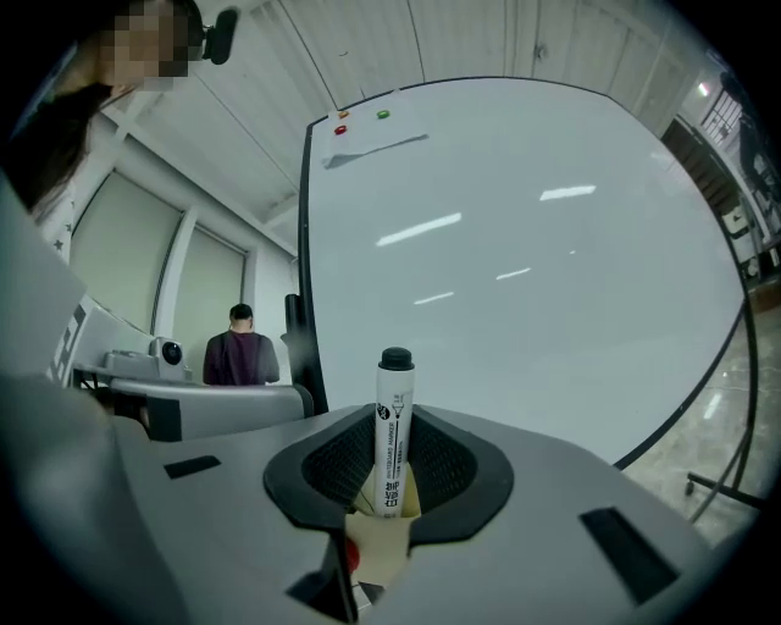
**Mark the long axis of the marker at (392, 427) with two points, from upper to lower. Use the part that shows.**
(397, 347) and (386, 517)

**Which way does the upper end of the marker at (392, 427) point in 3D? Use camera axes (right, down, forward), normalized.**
(0.05, -1.00, -0.05)

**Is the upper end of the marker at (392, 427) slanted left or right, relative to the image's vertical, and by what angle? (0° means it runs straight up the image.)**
Right by 4 degrees

